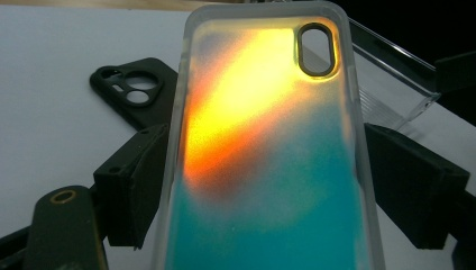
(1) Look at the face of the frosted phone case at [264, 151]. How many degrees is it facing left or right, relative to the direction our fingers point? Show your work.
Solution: Normal (right, down, forward): [-0.08, -0.26, -0.96]
Fingers: [0.00, -0.30, 0.95]
Result: 6 degrees left
